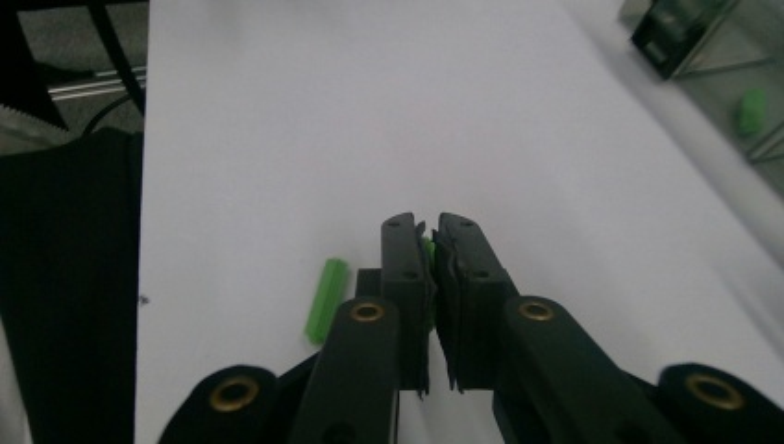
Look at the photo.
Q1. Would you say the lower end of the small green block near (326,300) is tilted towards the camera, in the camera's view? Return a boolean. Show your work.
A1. Ends: lower (312,342); upper (340,259)
Axis, upper to lower (right, down, forward): (-0.23, 0.83, -0.51)
Result: True

